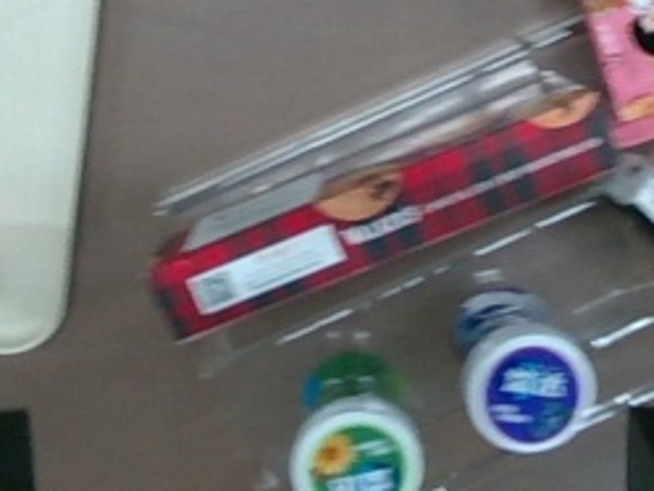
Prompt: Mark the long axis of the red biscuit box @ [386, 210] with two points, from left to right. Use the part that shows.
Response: [155, 294] and [611, 127]

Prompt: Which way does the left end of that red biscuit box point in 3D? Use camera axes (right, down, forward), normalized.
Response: x=-0.93, y=0.34, z=0.12

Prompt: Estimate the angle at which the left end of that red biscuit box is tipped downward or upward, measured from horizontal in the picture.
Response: 20° down

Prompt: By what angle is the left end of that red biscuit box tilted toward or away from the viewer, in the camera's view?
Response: 3° away

